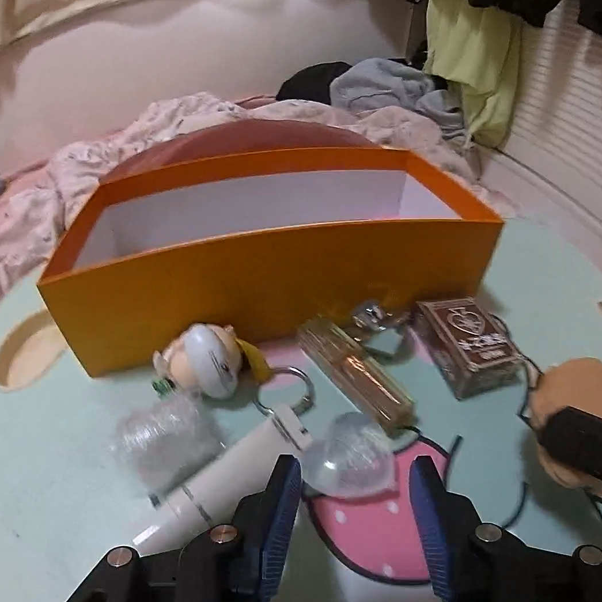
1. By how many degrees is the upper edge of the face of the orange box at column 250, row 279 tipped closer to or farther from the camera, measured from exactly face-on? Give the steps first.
Normal (right, down, forward): x=0.22, y=0.63, z=-0.74
Result: 36° closer.
